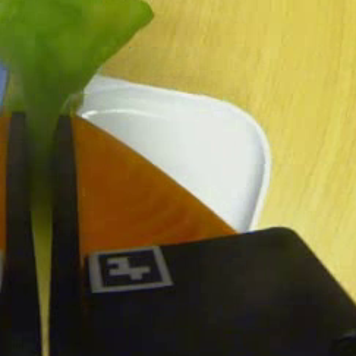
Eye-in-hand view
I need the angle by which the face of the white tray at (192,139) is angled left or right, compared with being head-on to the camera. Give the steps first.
Normal (right, down, forward): x=0.08, y=-0.02, z=-1.00
Result: 6 degrees right.
